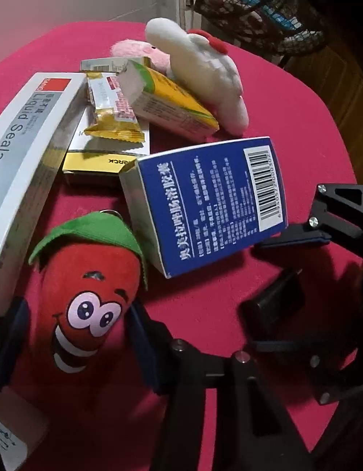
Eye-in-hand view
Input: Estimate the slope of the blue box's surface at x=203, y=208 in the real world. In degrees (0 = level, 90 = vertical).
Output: 30 deg
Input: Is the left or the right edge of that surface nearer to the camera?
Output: the left edge
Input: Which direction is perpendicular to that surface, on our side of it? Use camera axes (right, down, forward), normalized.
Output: (0.42, 0.13, -0.90)
